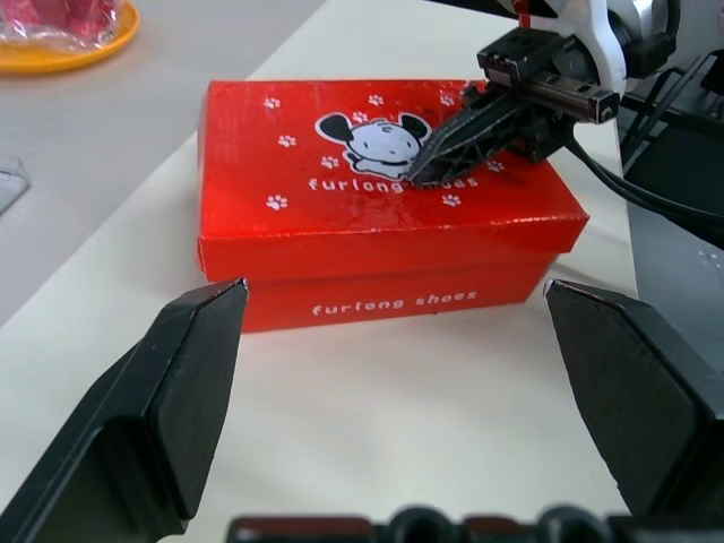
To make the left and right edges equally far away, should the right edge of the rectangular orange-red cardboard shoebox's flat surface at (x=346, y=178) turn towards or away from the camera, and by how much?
turn it 7° towards the camera
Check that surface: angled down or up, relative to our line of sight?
up
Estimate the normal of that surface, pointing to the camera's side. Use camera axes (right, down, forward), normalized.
(0.10, -0.63, -0.77)
